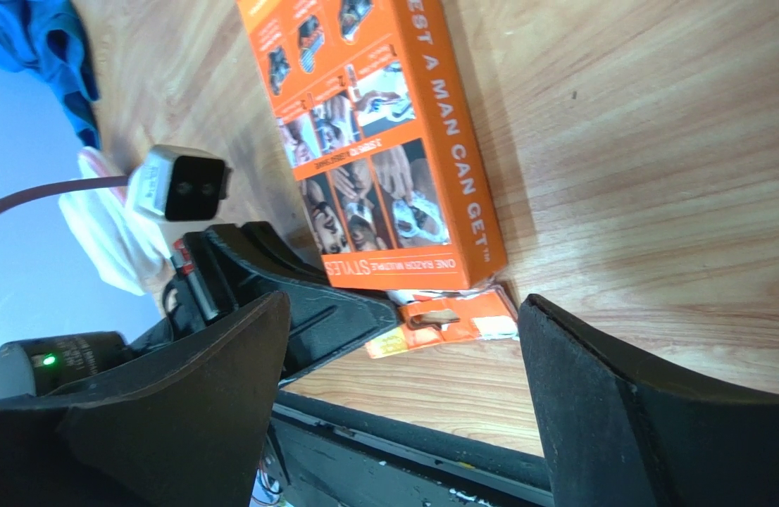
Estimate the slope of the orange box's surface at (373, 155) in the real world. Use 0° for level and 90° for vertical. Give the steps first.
Normal (right, down, forward): (-0.71, 0.32, -0.63)
Up: (-0.73, 0.33, -0.60)
Result: 2°

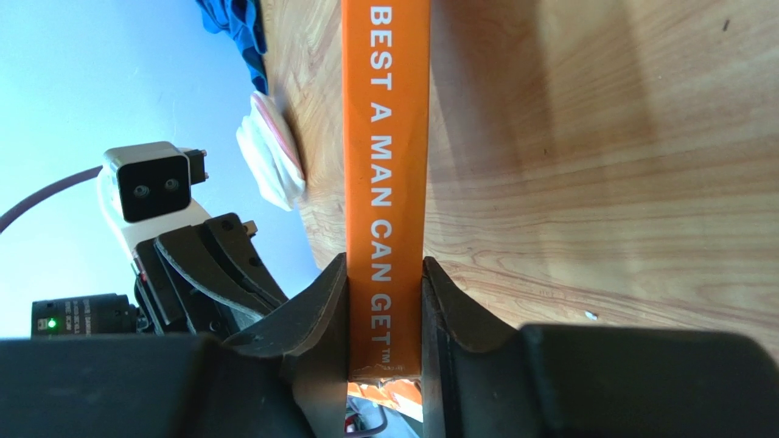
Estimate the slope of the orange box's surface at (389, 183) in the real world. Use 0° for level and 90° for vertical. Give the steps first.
Normal (right, down, forward): (0.07, 0.18, -0.98)
Up: (-0.89, 0.30, -0.34)
Result: 71°

